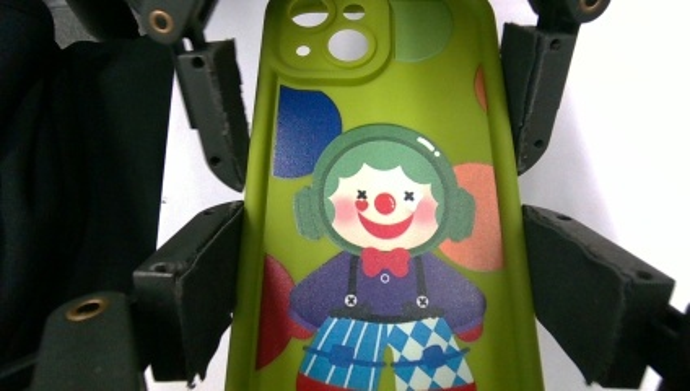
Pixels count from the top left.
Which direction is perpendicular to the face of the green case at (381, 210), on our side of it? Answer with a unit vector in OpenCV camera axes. (0.02, -0.30, -0.95)
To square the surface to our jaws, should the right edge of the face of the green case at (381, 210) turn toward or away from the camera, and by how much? Turn it 1° toward the camera
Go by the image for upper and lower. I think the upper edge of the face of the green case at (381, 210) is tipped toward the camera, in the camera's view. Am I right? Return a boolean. False
